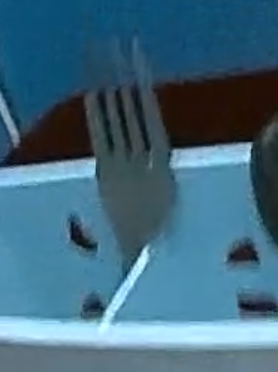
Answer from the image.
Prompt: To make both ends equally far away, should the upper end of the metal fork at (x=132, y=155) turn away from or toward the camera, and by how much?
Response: turn it away from the camera by 21 deg

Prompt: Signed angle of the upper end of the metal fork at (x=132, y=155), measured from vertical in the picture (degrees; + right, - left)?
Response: -9

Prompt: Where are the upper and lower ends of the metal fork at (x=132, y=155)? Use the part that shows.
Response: (x=115, y=41) and (x=150, y=268)

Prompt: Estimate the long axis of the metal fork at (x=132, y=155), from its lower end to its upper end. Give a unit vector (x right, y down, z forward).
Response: (-0.15, -0.91, -0.39)

